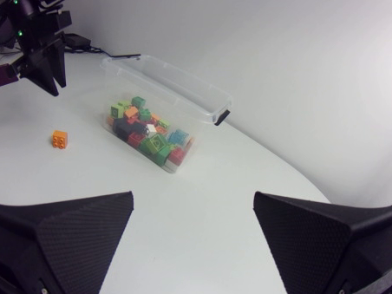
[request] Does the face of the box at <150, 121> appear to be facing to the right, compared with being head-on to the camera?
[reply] No
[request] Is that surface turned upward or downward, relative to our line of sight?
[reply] Down
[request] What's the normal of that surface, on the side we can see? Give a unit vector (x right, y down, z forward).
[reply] x=-0.44, y=0.49, z=-0.76
